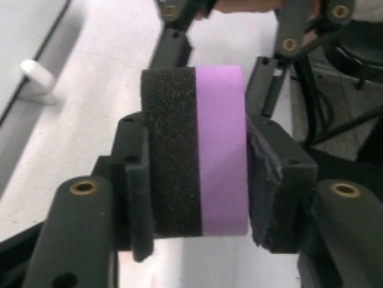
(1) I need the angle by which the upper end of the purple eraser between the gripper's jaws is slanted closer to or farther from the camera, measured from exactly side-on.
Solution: 1 deg closer
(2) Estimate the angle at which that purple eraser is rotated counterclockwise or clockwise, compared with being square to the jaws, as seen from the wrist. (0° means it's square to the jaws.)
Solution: 2 deg CCW
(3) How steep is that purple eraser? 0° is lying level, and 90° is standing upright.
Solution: 34 deg
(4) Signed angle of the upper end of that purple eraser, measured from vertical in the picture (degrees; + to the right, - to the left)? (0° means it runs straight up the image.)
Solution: -2
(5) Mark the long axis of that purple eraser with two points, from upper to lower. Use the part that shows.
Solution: column 220, row 65 and column 224, row 235
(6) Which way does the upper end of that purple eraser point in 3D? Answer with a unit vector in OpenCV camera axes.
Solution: (-0.04, -1.00, 0.01)
